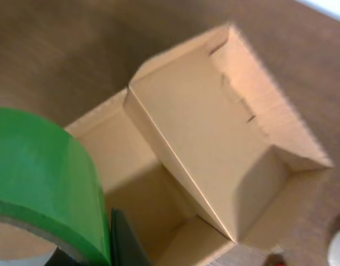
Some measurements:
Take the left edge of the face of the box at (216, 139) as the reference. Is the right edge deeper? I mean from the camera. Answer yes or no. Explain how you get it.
Normal (right, down, forward): (0.53, -0.26, -0.81)
Result: Yes
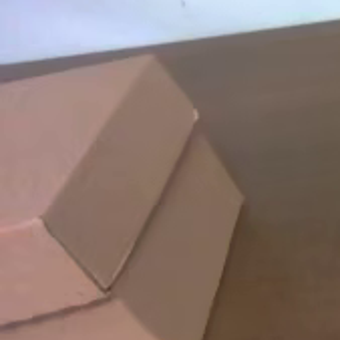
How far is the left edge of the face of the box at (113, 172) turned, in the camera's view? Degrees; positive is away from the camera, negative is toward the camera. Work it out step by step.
Normal (right, down, forward): (0.83, -0.27, -0.49)
Result: -56
